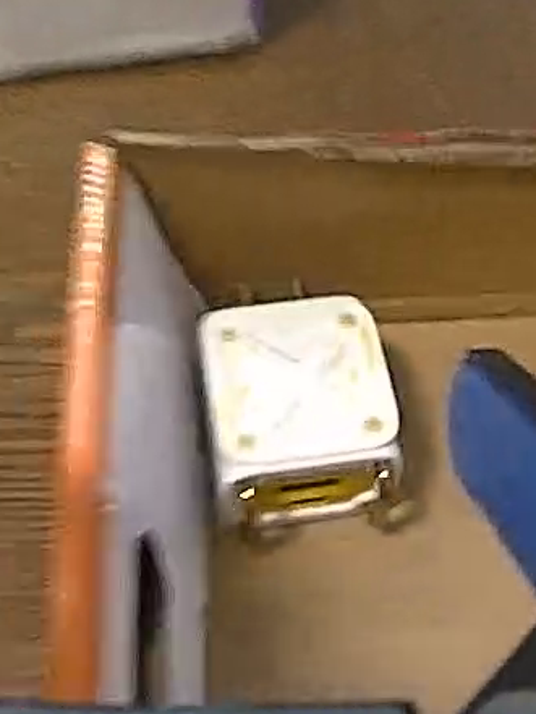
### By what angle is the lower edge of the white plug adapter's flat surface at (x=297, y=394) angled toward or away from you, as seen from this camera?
toward me by 25 degrees

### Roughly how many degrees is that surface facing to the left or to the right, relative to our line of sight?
to the right by 4 degrees

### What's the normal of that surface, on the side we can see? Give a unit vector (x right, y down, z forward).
[0.04, -0.45, -0.89]

